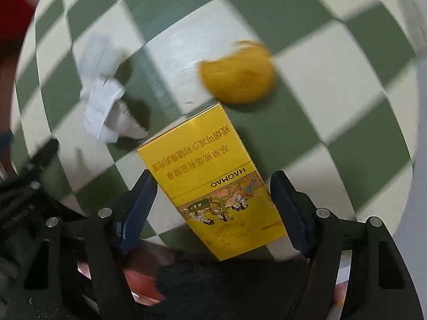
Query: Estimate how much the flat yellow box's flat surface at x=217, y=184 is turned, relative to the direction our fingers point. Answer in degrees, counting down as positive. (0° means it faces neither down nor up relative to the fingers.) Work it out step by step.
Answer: Normal (right, down, forward): x=0.01, y=0.33, z=-0.94
Fingers: x=0.00, y=-0.44, z=0.90
Result: -7
